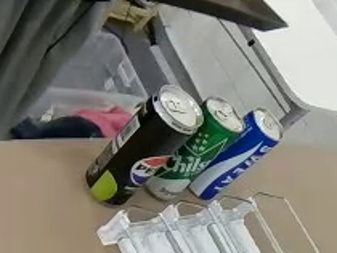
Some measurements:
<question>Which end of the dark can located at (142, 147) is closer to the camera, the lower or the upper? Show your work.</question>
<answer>Ends: lower (94, 198); upper (192, 97)
Axis, upper to lower (right, down, forward): x=-0.63, y=0.63, z=0.46
Result: Upper.</answer>
